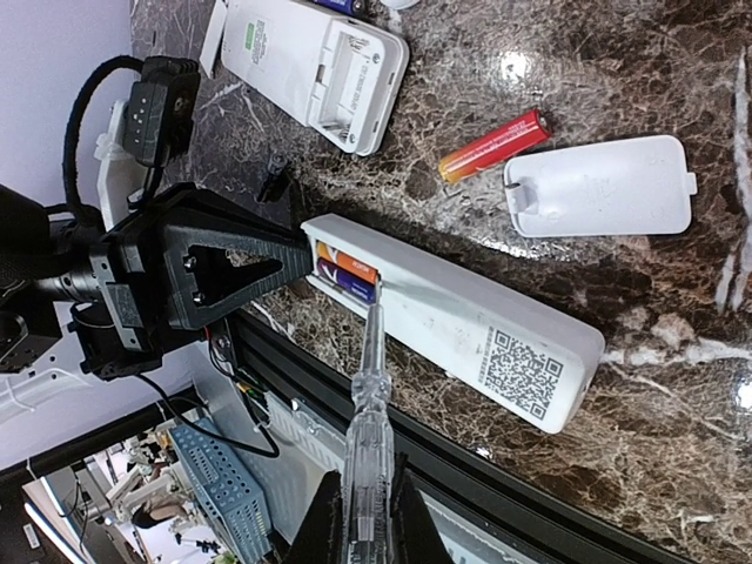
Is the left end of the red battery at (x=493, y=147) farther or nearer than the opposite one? Farther
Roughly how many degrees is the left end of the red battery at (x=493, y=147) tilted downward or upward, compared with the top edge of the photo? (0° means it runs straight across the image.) Downward by 27°
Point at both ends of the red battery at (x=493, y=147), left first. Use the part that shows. (x=441, y=174) and (x=546, y=121)
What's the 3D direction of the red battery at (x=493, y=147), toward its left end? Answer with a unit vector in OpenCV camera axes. [-0.60, 0.20, 0.77]
